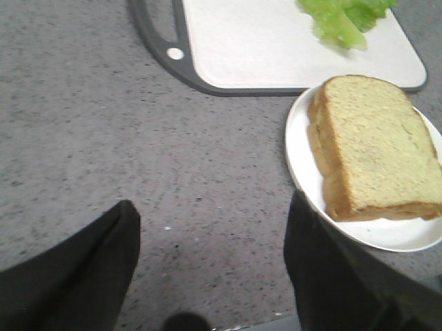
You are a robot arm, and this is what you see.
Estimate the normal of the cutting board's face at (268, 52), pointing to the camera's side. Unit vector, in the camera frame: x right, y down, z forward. x=0.24, y=-0.46, z=-0.86
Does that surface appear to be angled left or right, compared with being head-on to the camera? right
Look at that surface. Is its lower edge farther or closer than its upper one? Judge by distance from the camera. closer
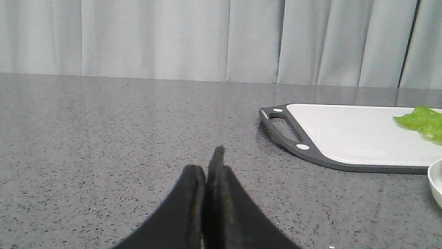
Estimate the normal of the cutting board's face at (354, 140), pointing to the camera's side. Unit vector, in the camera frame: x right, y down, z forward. x=0.05, y=-0.94, z=-0.33
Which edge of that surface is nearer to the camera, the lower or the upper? the lower edge
